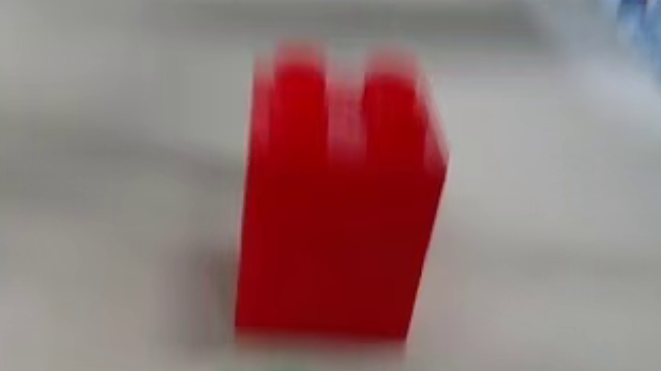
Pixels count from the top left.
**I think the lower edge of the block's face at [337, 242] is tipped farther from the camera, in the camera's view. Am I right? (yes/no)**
Yes.

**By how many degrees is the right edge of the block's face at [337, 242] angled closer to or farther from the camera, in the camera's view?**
Farther from the camera by 3 degrees.

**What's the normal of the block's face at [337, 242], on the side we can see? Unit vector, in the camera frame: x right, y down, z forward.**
(0.04, 0.40, -0.92)

